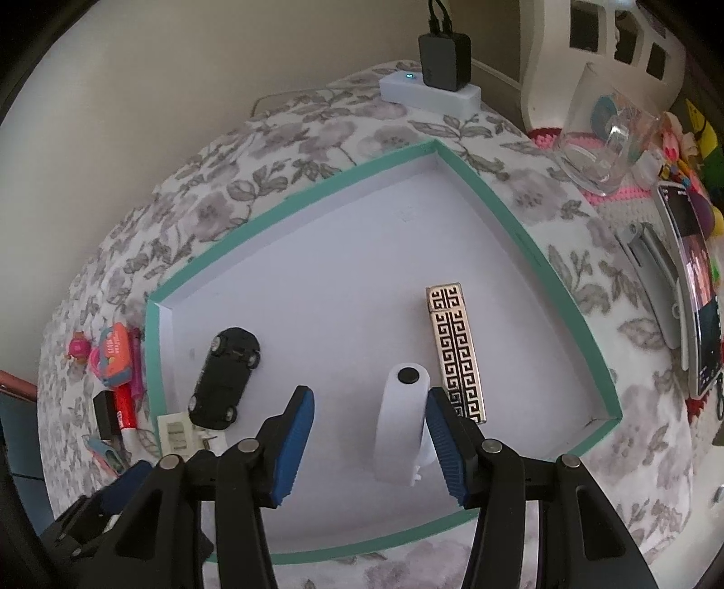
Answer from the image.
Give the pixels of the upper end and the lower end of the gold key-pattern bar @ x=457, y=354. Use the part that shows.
x=440, y=283 and x=470, y=425
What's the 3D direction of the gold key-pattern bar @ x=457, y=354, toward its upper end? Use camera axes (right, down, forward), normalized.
x=-0.12, y=-0.90, z=0.42
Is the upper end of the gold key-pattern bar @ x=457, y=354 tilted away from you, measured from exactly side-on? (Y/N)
Y
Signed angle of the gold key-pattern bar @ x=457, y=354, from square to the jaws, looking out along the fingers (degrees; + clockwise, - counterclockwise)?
-9
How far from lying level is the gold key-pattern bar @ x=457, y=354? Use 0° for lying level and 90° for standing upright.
1°
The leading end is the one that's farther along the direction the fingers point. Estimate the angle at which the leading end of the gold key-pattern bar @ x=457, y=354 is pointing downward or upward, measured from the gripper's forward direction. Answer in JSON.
{"direction": "up", "degrees": 55}
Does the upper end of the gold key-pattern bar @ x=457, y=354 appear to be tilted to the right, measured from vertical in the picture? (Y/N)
N
